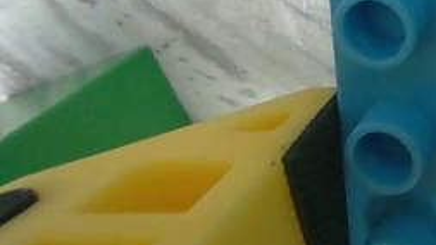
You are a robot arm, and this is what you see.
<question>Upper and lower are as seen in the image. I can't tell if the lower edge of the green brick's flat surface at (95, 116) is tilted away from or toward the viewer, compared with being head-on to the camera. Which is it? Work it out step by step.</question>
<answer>Normal (right, down, forward): x=0.72, y=-0.20, z=-0.67
Result: Toward</answer>
